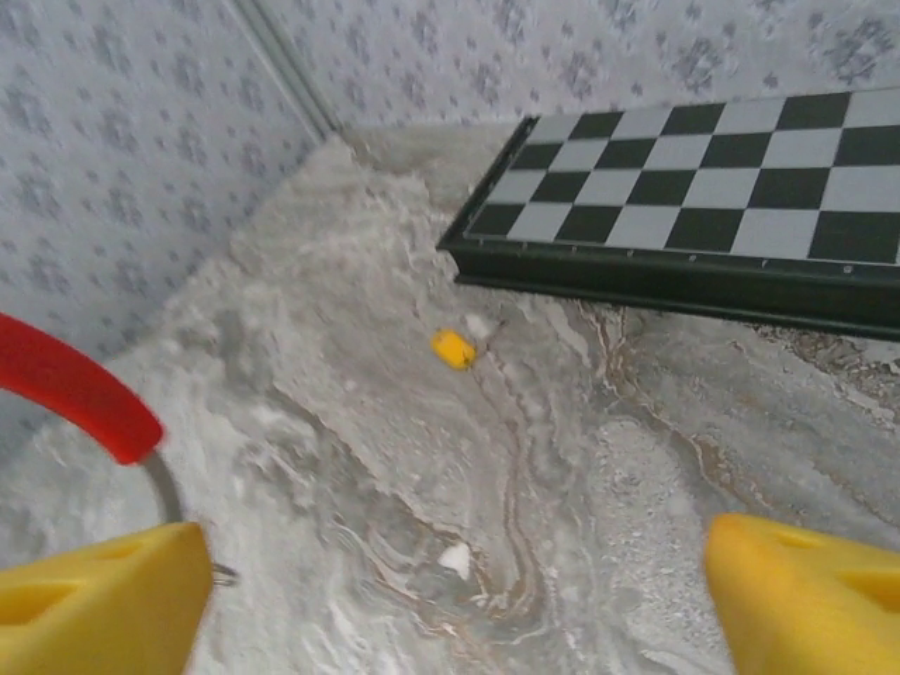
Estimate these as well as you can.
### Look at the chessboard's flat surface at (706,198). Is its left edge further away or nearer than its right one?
further away

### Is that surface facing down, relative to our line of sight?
no

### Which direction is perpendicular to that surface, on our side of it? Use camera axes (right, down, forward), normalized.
(-0.39, -0.61, -0.69)

